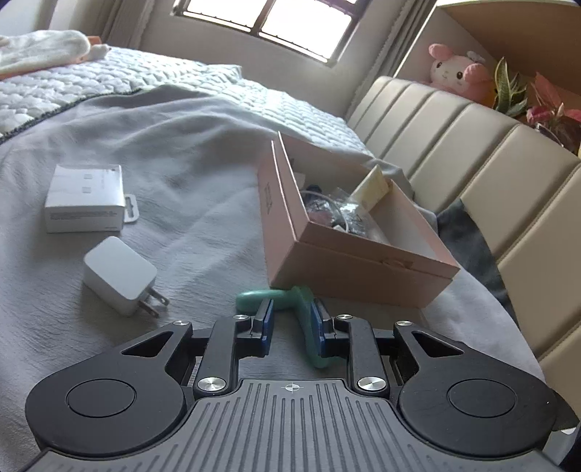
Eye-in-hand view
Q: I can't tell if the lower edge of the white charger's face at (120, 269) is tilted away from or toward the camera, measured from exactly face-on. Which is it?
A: toward
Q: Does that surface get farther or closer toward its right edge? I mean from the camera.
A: farther
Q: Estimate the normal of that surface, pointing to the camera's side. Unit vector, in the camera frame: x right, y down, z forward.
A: (0.55, -0.68, -0.48)
